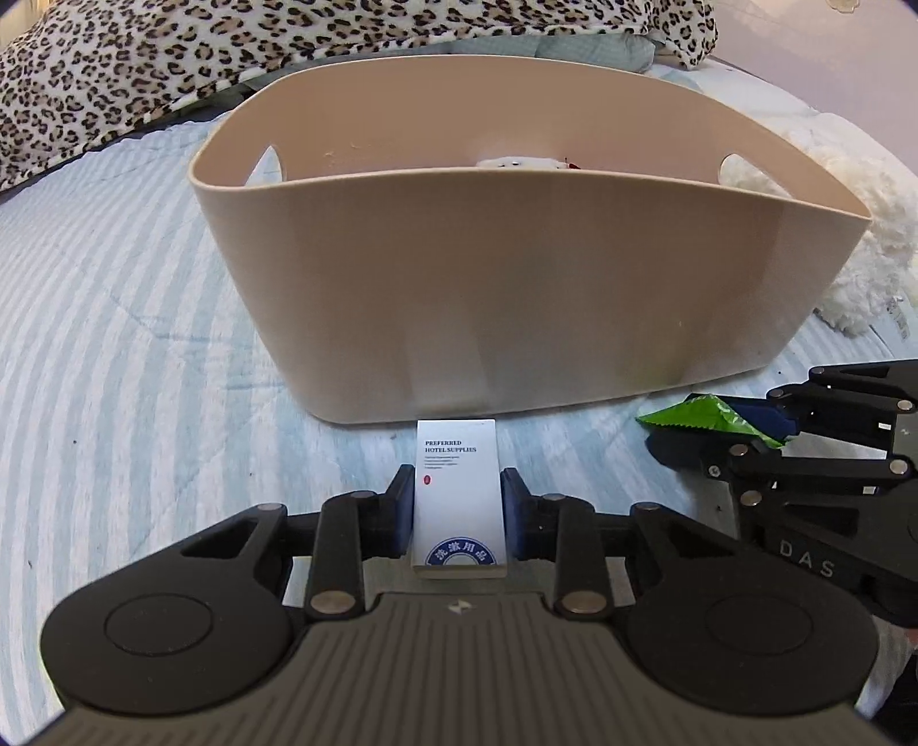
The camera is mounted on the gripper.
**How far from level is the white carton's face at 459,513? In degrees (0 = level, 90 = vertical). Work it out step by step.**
Normal (right, down, forward): (-0.01, -0.69, -0.72)
Up: (0.07, -0.61, -0.79)
Result: 8 deg.

